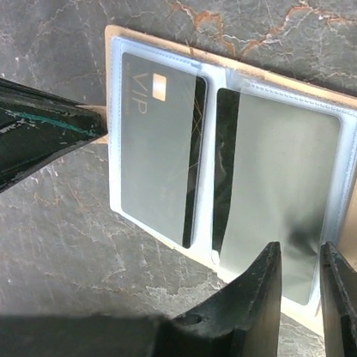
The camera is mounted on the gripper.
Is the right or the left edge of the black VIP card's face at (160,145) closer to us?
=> The right edge.
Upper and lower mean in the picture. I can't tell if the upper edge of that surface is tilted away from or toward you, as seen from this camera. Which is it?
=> Toward me.
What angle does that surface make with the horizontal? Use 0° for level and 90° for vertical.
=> 1°.
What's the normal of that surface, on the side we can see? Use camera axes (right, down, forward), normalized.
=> (-0.73, 0.22, -0.64)
